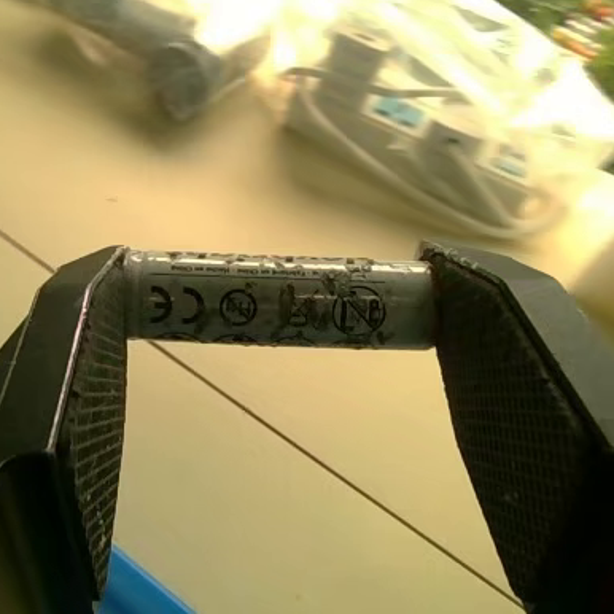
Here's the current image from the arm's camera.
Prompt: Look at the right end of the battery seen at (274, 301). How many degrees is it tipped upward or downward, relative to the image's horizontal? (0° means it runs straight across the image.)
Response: Down by 2°

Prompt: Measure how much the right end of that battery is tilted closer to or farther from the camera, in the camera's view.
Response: Farther by 6°

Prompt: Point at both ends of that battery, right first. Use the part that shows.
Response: (433, 306) and (124, 296)

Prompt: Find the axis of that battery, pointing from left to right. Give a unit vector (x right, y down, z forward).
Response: [0.99, 0.02, 0.14]

